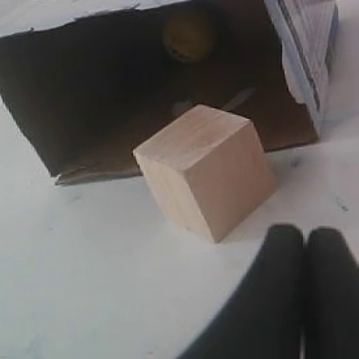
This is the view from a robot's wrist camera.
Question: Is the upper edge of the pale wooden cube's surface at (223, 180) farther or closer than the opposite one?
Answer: Closer

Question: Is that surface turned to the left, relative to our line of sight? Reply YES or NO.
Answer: NO

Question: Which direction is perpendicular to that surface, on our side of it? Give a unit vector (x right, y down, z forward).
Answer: [0.57, 0.25, -0.78]

